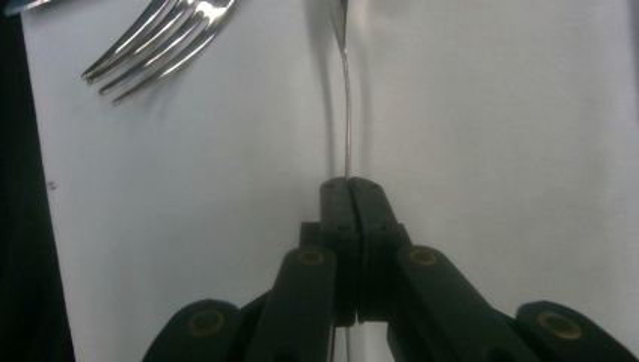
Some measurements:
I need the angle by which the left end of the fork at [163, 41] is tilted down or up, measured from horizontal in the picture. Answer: Down by 20°.
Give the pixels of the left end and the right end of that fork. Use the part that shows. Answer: [78, 72] and [239, 13]
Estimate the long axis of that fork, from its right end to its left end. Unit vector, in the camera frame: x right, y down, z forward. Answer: x=-0.94, y=0.35, z=-0.02
